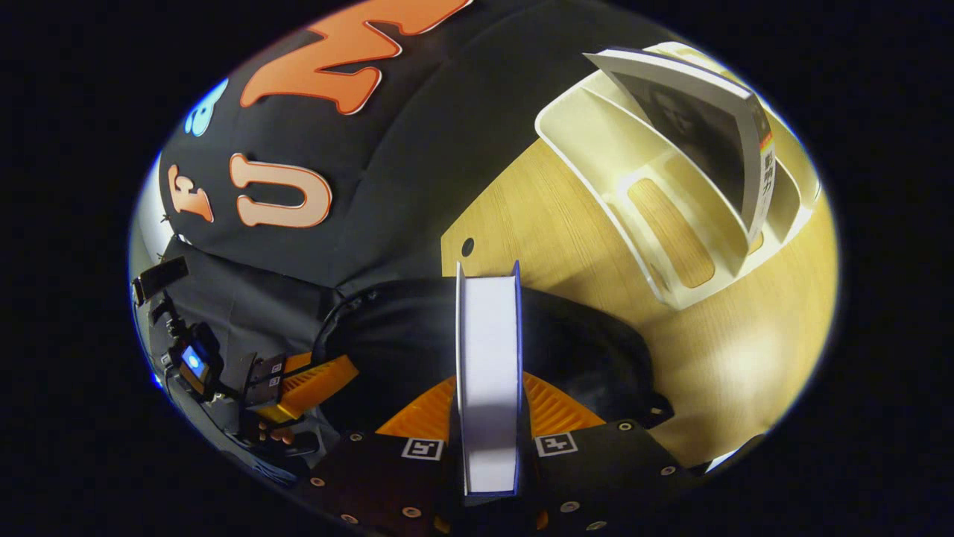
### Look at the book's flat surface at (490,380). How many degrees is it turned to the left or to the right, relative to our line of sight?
To the right by 3°.

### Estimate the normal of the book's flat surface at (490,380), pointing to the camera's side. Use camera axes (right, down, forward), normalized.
(-0.01, -0.37, -0.93)

